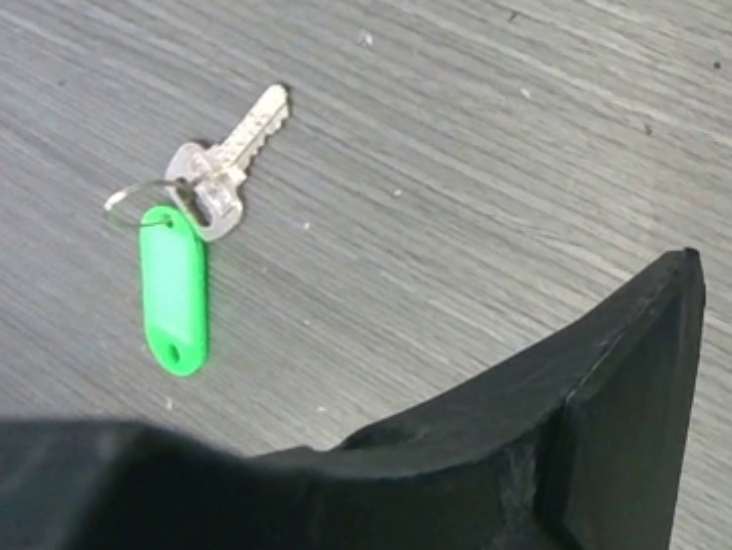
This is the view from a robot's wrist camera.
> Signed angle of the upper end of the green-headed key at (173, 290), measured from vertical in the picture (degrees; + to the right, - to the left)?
-6
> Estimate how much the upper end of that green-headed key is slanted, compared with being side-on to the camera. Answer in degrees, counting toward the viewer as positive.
22
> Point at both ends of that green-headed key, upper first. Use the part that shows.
(165, 205) and (182, 376)
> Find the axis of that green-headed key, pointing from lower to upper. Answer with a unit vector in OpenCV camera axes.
[-0.05, -0.93, -0.37]
